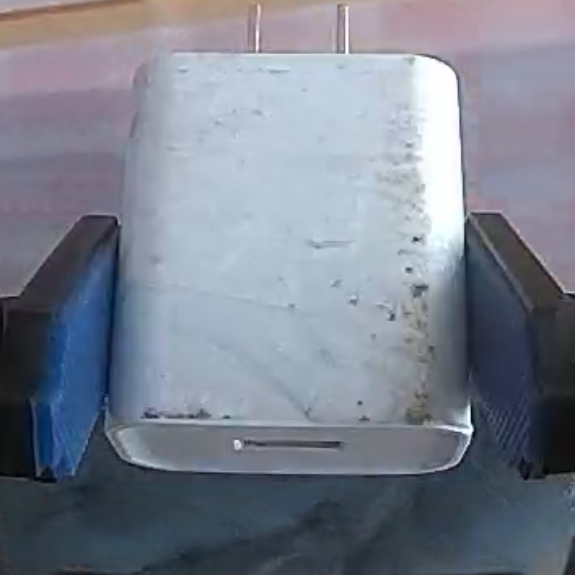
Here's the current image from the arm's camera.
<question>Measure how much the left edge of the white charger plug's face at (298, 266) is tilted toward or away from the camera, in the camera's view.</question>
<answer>0 deg</answer>
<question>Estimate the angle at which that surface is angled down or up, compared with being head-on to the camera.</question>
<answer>24 deg up</answer>
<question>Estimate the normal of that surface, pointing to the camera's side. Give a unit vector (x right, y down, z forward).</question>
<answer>x=0.00, y=-0.39, z=-0.92</answer>
